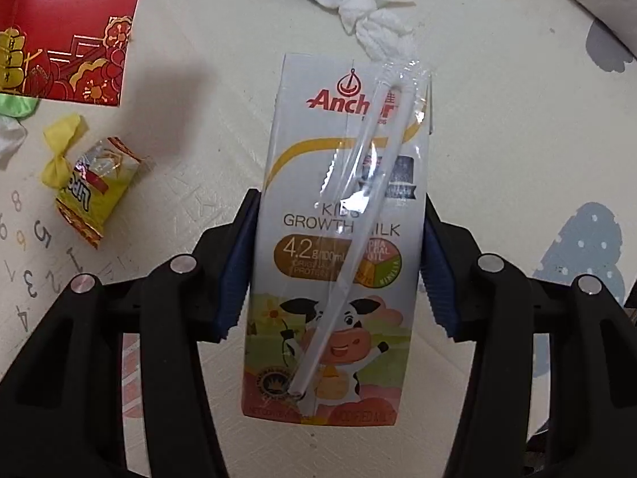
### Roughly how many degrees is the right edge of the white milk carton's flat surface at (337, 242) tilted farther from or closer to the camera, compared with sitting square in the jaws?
4° farther from the camera

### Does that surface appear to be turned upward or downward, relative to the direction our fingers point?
upward

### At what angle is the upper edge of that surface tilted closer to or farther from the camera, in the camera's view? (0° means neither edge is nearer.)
3° closer to the camera

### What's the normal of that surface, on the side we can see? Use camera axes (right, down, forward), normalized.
x=0.02, y=0.04, z=-1.00

